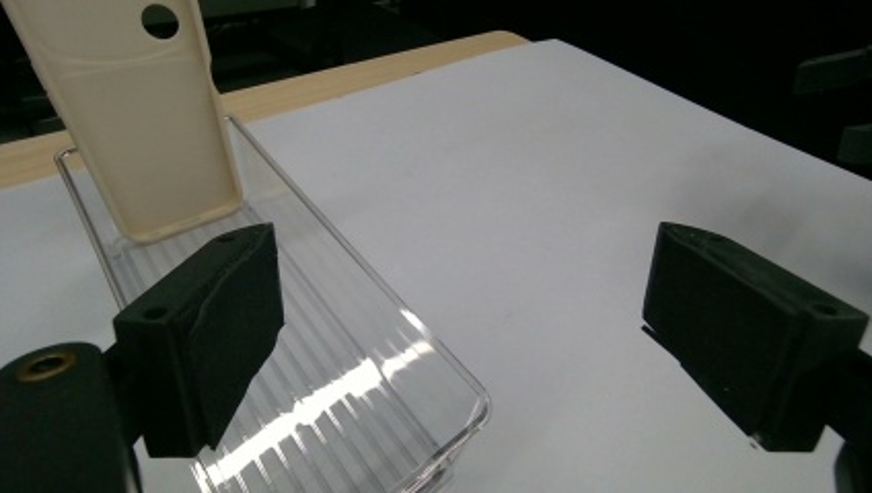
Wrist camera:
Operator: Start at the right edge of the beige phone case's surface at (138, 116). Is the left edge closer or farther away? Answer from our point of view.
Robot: Closer.
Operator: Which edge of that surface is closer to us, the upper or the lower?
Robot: The upper edge.
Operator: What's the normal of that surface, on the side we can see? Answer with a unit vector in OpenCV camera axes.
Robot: [0.64, 0.54, -0.55]
